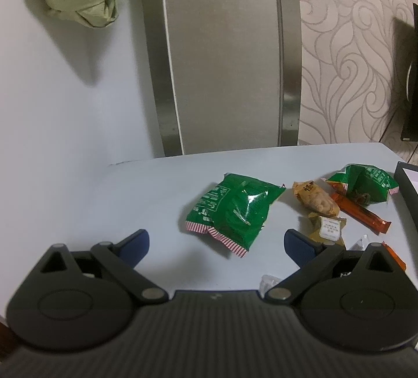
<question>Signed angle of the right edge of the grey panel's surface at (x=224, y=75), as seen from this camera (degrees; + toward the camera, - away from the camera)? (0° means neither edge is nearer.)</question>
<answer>-4</answer>
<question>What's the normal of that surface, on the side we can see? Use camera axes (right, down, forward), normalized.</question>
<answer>[0.01, 0.59, -0.81]</answer>
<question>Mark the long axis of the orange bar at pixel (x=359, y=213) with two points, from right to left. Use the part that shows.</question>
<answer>(x=387, y=232) and (x=331, y=195)</answer>
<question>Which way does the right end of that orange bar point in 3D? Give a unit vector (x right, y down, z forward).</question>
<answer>[0.51, 0.47, -0.72]</answer>
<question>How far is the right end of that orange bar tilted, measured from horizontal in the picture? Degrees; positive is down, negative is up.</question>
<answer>33</answer>
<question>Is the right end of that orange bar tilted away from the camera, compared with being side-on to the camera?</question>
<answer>No</answer>
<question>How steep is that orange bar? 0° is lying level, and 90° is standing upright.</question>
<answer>0°</answer>
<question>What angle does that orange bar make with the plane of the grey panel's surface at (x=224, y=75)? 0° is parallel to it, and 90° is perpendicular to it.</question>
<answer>59°</answer>
